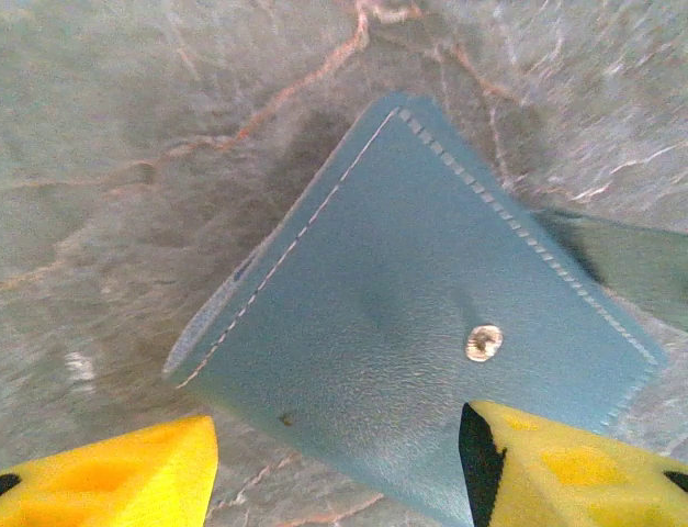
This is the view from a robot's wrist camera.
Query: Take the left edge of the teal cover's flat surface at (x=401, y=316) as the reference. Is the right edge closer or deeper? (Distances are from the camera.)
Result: Deeper
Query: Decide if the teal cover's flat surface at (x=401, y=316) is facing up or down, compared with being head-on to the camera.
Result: Down
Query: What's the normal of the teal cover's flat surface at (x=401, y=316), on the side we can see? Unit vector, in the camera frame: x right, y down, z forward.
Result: x=0.28, y=0.29, z=-0.92
